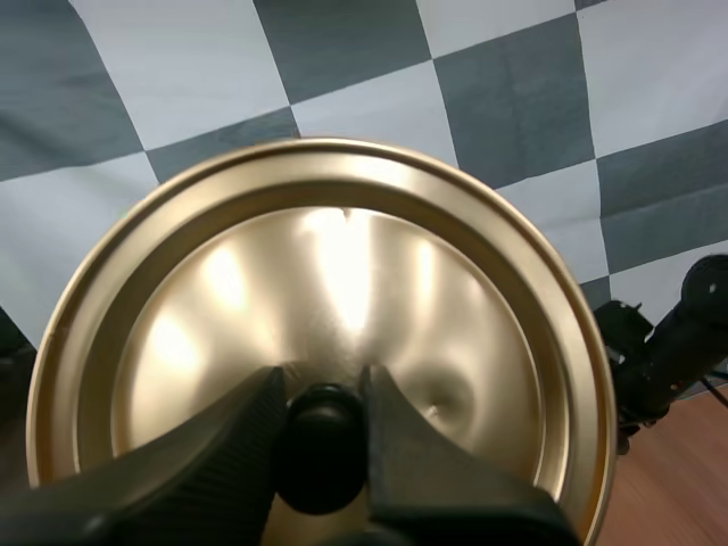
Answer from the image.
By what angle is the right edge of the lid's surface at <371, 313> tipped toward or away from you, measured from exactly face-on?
toward by 1 degree
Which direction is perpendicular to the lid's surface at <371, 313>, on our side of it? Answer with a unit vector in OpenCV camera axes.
(-0.04, -0.05, -1.00)
